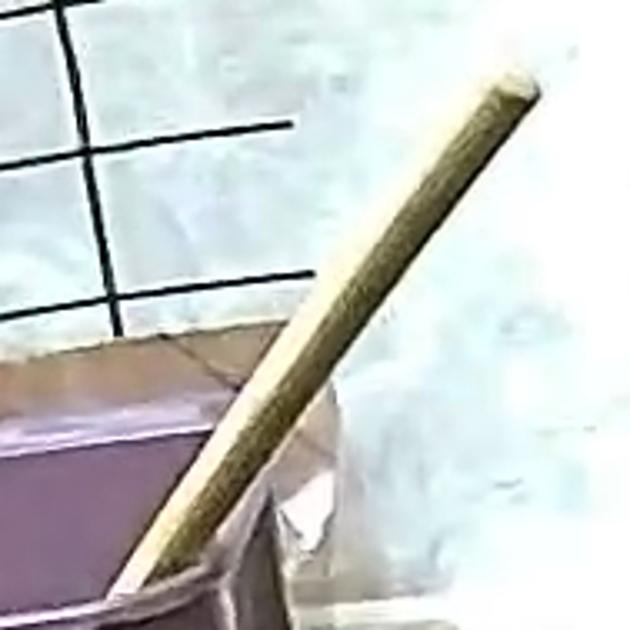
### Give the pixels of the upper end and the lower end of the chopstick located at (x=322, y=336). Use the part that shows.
(x=523, y=76) and (x=131, y=607)

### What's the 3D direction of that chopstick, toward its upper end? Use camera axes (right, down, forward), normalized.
(0.43, -0.65, -0.63)

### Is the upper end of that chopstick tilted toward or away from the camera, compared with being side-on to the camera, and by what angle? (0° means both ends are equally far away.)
40° toward the camera

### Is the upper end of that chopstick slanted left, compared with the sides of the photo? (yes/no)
no

